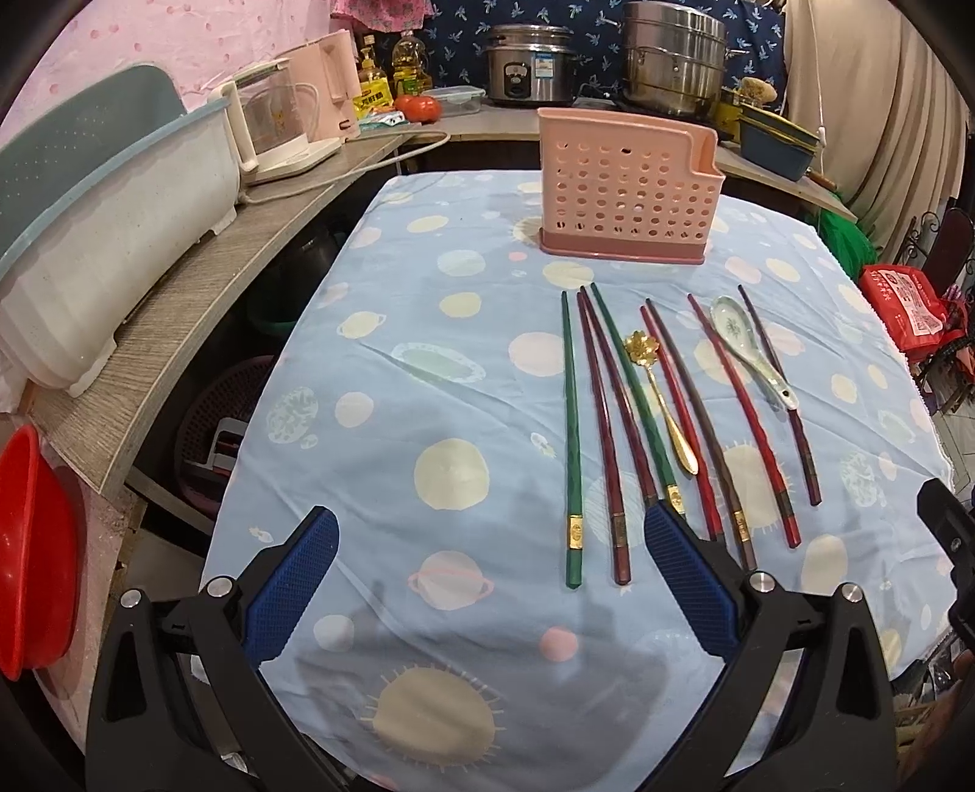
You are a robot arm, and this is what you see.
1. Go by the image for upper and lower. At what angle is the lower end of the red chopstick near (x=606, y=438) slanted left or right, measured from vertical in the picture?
right by 9 deg
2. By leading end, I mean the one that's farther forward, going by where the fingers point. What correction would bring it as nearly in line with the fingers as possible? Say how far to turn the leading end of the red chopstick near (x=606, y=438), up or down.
turn it down by 37 deg
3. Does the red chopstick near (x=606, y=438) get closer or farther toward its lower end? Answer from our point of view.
closer
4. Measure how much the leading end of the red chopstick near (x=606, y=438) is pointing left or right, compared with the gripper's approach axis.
right by 3 deg
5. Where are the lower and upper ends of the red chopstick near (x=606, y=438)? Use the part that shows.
(x=623, y=585) and (x=578, y=292)
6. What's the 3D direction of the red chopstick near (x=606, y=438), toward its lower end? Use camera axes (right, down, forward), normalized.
[-0.04, 0.79, -0.61]
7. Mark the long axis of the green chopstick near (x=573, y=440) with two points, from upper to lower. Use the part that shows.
(x=563, y=291) and (x=573, y=588)
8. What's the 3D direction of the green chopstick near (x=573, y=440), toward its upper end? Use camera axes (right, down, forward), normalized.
[0.09, -0.79, 0.61]
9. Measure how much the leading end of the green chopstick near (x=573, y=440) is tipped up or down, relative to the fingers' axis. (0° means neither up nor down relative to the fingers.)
up by 37 deg
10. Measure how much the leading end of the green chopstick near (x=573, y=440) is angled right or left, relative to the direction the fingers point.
right by 7 deg
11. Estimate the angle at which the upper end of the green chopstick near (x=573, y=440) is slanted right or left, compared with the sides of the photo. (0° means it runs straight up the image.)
left by 2 deg
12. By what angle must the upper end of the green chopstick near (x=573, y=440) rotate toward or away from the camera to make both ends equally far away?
turn it toward the camera by 37 deg
